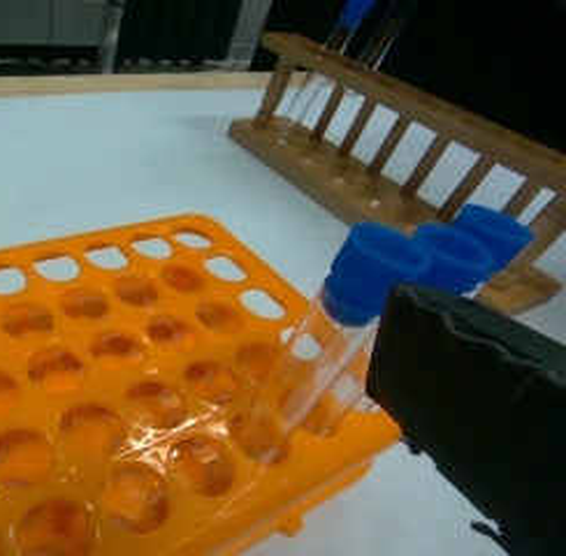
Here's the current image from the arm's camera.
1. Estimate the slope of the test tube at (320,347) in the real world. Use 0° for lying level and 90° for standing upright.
86°
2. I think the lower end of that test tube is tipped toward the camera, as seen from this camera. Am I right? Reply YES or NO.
NO
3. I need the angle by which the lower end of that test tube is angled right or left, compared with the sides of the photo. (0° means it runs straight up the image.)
left by 33°
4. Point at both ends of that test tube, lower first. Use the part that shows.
(249,455) and (395,232)
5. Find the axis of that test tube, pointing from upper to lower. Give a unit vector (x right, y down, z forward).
x=-0.34, y=0.73, z=0.59
